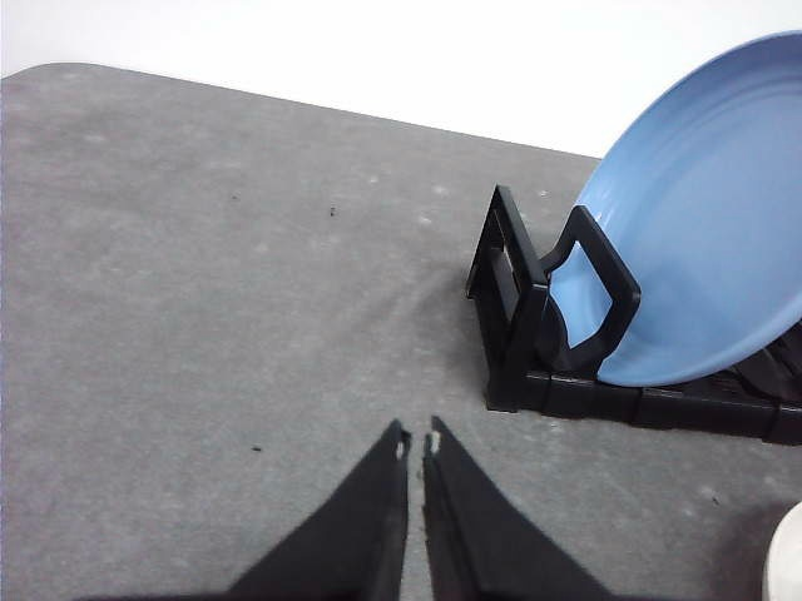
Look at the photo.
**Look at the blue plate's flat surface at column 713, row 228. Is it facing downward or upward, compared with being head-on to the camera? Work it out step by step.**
Normal (right, down, forward): x=-0.87, y=-0.39, z=-0.28
Result: upward

